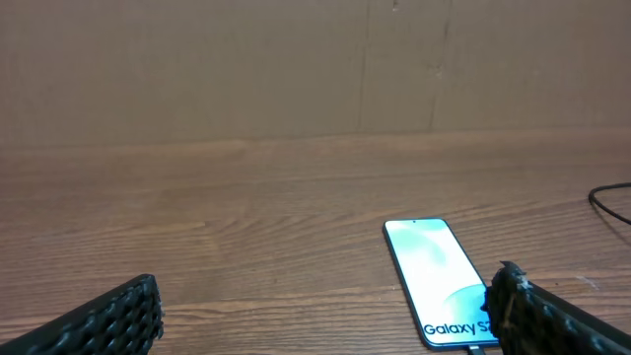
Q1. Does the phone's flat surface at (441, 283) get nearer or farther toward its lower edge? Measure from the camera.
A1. nearer

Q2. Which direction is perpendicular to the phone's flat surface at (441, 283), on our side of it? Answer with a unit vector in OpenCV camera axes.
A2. (-0.03, -0.86, -0.51)

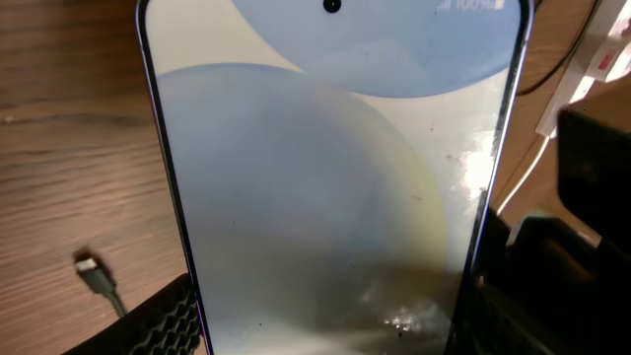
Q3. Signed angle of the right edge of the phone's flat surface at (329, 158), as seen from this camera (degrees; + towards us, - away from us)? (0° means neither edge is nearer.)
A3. -3

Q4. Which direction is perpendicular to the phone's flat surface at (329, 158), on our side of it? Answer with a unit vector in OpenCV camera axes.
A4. (0.00, 0.39, -0.92)

